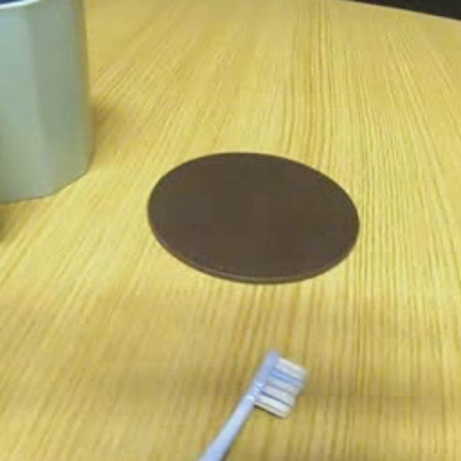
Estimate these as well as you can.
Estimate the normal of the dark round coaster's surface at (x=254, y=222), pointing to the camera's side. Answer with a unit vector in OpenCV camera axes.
(0.07, -0.75, -0.66)
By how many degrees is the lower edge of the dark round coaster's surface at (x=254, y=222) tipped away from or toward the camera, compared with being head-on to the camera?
50 deg toward
